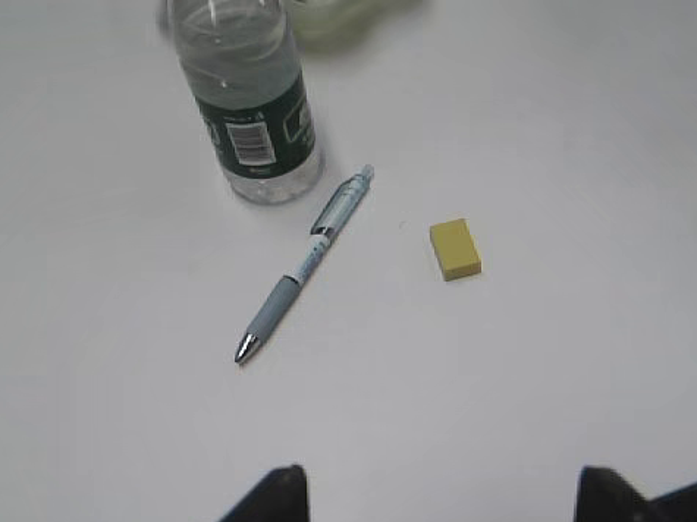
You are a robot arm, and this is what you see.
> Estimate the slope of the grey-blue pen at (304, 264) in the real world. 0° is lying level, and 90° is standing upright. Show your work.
Ends: upper (369, 165); lower (239, 363)
Axis, lower to upper (right, down, forward): x=0.45, y=-0.72, z=0.53
Up: x=-0.11, y=-0.58, z=-0.81
Result: 4°.
